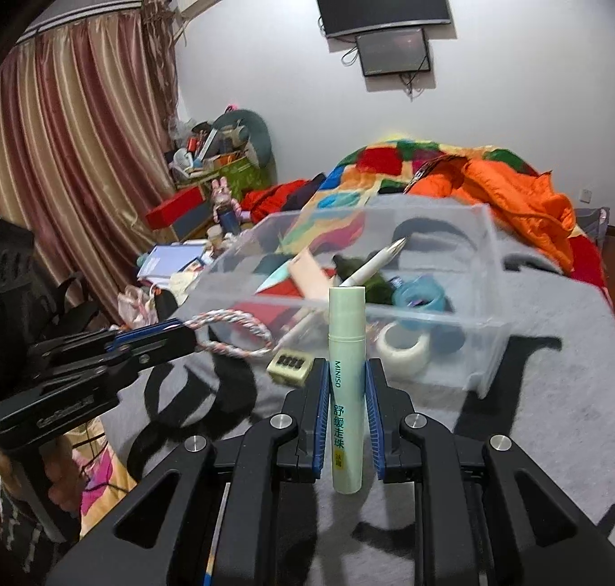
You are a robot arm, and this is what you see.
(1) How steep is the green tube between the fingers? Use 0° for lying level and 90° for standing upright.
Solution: 54 degrees
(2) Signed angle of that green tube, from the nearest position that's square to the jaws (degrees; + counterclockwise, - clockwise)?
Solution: 1
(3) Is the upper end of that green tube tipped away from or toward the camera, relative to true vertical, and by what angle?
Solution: away by 32 degrees
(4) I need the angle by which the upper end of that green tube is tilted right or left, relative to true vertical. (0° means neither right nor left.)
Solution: right by 19 degrees
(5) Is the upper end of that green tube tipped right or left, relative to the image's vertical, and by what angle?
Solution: 0 degrees
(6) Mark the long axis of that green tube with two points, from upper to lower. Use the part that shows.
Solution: (346,285) and (348,494)
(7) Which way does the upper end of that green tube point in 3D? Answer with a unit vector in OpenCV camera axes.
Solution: [-0.02, -1.00, -0.04]
